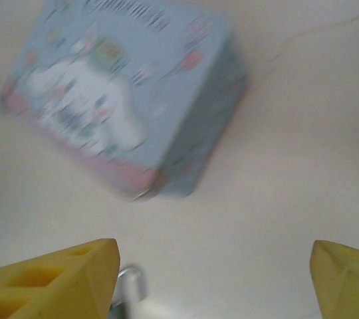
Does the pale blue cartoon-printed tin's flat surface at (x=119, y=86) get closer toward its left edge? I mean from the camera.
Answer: no
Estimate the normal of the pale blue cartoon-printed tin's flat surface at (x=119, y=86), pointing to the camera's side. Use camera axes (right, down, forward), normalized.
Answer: [-0.44, -0.14, -0.89]
